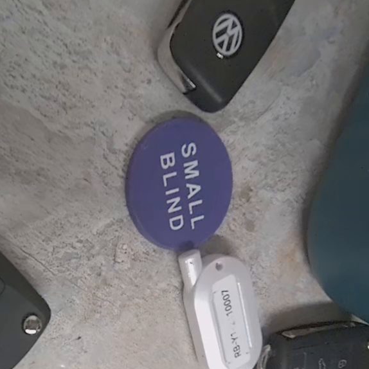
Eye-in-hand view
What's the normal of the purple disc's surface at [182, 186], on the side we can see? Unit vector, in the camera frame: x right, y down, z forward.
(0.53, 0.03, -0.85)
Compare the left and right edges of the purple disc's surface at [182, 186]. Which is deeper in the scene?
Right.
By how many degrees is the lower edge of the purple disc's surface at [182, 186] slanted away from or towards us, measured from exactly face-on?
Away by 2 degrees.
